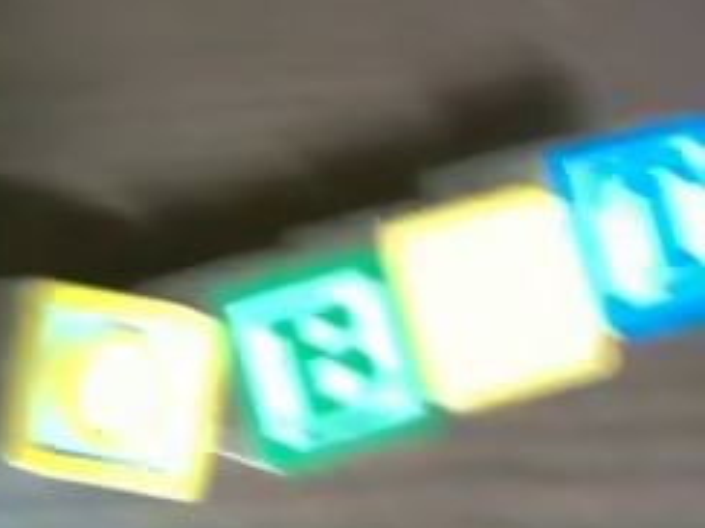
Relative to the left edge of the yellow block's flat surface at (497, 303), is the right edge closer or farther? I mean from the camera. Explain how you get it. Normal (right, down, forward): x=0.54, y=-0.06, z=-0.84
Result: farther
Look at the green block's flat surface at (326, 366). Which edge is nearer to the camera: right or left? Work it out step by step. Normal (right, down, forward): x=0.53, y=-0.05, z=-0.84
Result: left
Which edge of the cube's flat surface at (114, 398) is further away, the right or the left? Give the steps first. Normal (right, down, forward): x=0.55, y=-0.05, z=-0.83
Result: right
